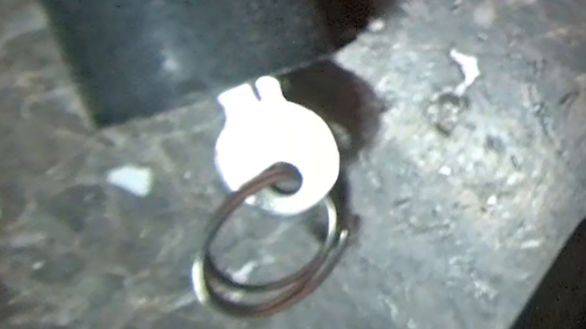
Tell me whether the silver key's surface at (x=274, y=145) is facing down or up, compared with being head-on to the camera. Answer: Down.
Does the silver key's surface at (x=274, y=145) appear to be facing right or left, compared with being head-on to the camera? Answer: Left.
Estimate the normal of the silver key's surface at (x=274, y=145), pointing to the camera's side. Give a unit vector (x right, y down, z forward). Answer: (-0.48, 0.43, -0.77)
